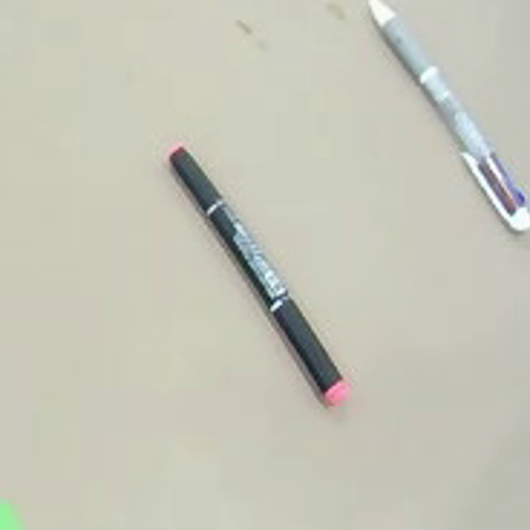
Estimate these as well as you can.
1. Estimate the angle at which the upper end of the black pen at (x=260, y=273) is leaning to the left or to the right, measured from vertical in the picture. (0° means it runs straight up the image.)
left by 34 degrees
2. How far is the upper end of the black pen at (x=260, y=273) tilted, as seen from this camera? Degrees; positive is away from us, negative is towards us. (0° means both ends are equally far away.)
15
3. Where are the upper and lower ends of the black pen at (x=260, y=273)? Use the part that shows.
(x=173, y=149) and (x=341, y=401)
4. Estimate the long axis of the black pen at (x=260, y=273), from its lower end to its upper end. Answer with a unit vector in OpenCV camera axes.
[-0.57, -0.79, 0.25]
